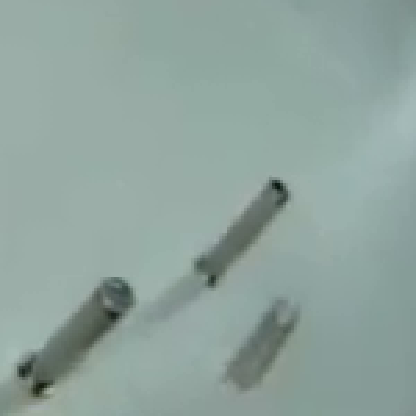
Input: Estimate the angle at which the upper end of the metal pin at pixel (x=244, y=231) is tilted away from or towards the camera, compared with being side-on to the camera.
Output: towards the camera by 33°
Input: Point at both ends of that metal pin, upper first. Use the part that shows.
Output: (x=284, y=184) and (x=203, y=276)
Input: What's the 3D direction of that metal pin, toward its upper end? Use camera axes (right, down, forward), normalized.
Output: (0.55, -0.63, -0.55)
